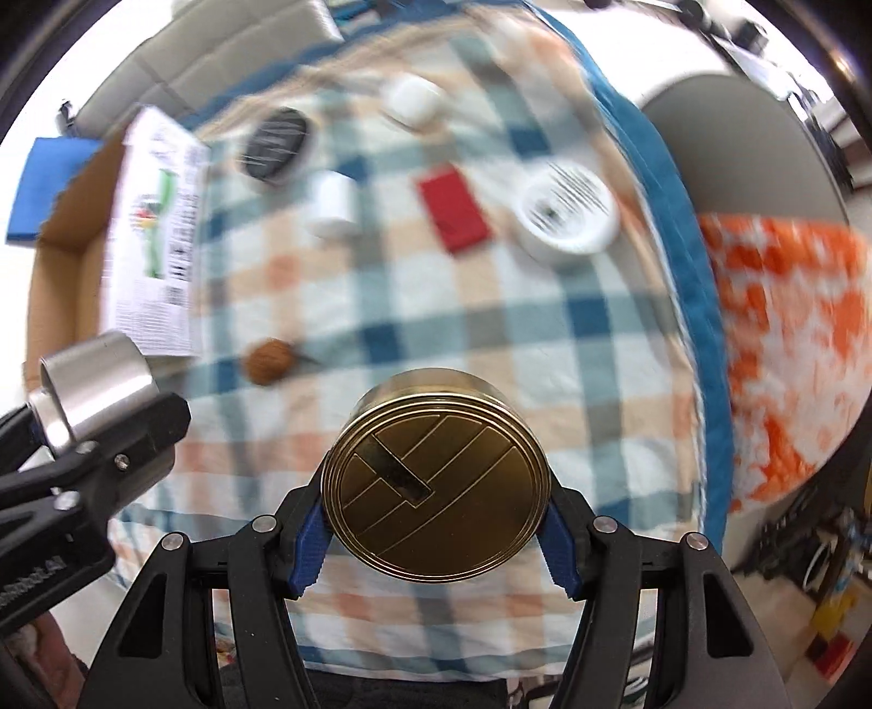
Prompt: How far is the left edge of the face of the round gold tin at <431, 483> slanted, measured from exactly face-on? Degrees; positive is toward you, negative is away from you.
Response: -2

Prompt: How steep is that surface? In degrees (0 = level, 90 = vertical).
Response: 9°

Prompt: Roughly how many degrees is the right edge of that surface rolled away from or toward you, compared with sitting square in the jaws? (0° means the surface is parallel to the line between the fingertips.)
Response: 2° toward

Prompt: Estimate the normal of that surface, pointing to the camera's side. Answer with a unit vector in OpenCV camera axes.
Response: [-0.02, 0.06, -1.00]

